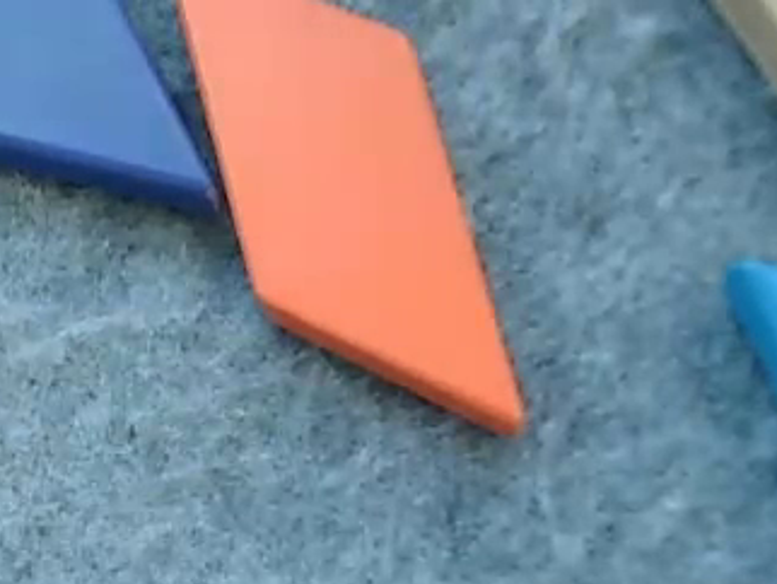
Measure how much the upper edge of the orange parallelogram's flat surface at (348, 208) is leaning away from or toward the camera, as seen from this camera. 22 deg away.
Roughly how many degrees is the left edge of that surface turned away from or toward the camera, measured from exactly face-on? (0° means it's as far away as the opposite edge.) 3 deg away.
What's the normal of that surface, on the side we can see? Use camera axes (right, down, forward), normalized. x=-0.01, y=-0.32, z=-0.95
